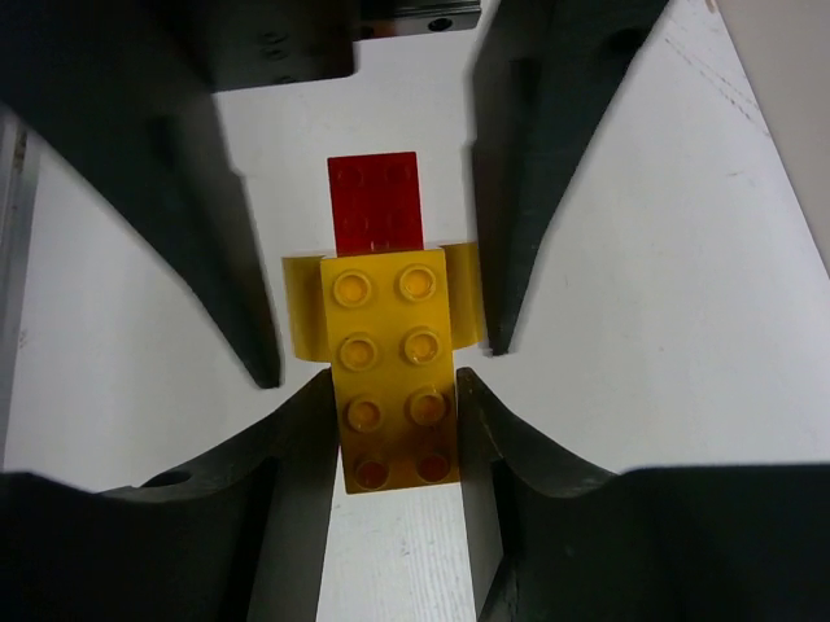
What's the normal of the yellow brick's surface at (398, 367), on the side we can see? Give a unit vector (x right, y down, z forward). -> [0.07, 0.11, -0.99]
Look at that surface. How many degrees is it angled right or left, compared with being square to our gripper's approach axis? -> 6° right
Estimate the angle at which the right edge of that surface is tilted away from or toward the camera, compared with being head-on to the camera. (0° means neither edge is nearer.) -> 2° away
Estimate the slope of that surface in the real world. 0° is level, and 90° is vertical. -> 26°
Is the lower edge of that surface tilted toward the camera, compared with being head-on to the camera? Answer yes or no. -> no
